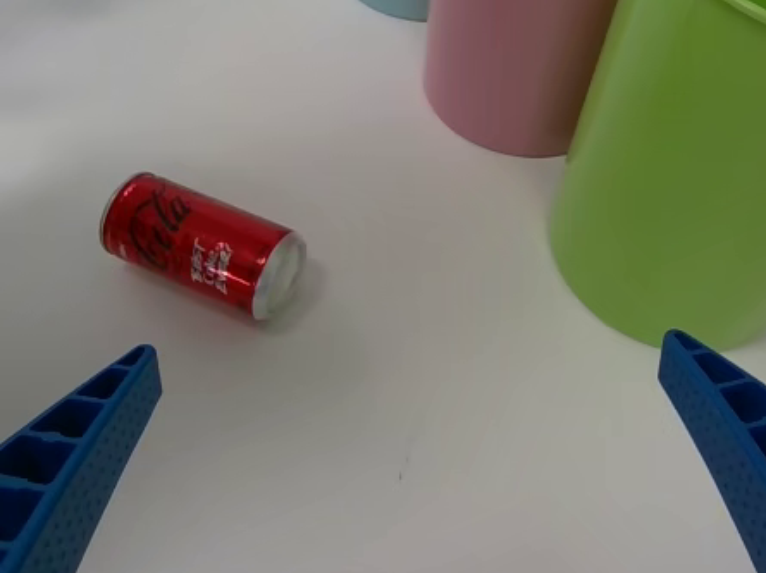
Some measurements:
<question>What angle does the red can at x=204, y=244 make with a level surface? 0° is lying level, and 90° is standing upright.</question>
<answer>1 degree</answer>
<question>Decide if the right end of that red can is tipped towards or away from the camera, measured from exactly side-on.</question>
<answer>towards</answer>
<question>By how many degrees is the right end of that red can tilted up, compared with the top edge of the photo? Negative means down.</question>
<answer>-24</answer>
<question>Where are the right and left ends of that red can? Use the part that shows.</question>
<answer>x=295, y=284 and x=108, y=201</answer>
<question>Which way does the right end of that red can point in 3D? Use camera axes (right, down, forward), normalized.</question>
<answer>[0.91, 0.38, -0.18]</answer>
